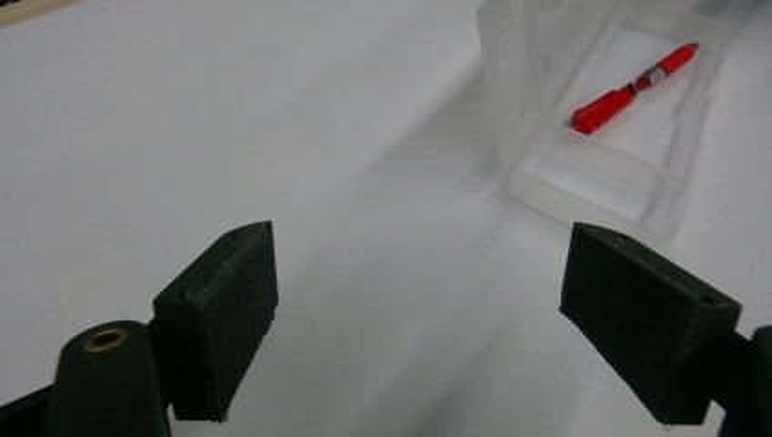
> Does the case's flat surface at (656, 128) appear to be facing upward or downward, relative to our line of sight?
upward
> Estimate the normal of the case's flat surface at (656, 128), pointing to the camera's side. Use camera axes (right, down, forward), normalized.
x=0.02, y=-0.58, z=-0.82
